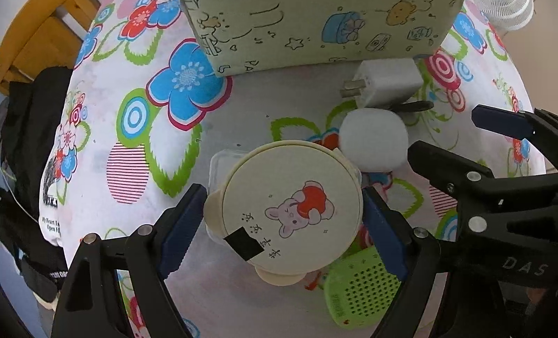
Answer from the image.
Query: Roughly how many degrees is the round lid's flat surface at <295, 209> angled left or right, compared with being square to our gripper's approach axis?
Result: 0°
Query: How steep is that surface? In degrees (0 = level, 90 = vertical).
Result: 8°
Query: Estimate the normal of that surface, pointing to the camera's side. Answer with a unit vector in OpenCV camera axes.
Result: x=0.01, y=0.01, z=-1.00
